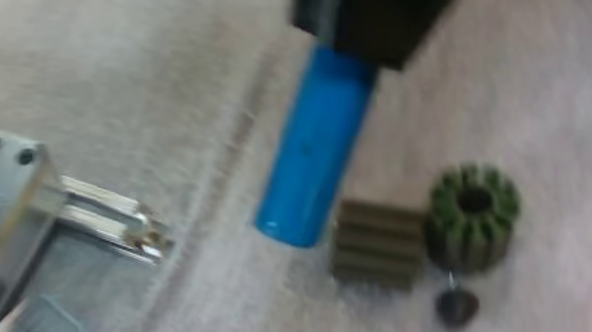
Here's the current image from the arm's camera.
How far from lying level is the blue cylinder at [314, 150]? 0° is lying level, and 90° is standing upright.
43 degrees.
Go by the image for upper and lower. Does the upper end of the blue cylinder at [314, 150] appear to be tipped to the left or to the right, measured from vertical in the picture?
Right.
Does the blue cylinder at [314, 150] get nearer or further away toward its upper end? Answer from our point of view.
Nearer.
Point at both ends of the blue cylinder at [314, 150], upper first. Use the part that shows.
[347, 54] and [283, 242]
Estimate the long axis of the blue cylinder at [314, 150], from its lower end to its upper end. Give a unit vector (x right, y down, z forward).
(0.30, -0.92, -0.25)
